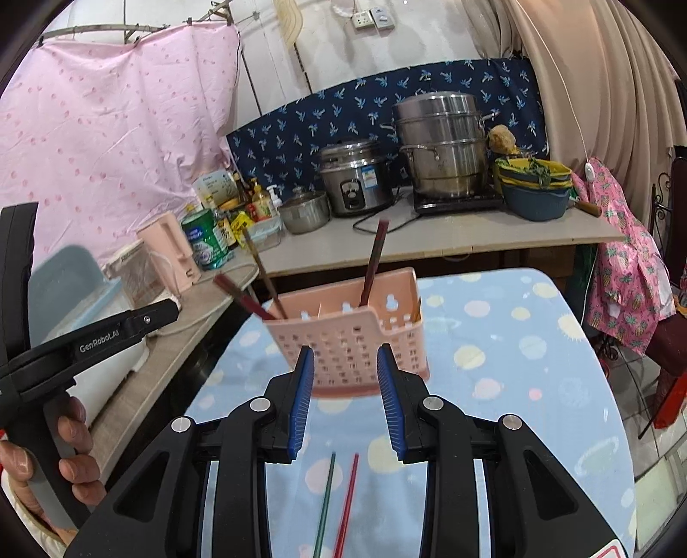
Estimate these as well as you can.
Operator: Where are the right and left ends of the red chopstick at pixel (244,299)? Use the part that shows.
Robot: (273,322) and (215,275)
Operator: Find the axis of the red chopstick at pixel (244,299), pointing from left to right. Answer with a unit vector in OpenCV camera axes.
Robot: [0.55, 0.61, 0.57]
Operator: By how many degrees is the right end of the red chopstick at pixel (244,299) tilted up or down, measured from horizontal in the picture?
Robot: Down by 39°
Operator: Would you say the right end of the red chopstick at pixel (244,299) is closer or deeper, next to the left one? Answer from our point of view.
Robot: Deeper
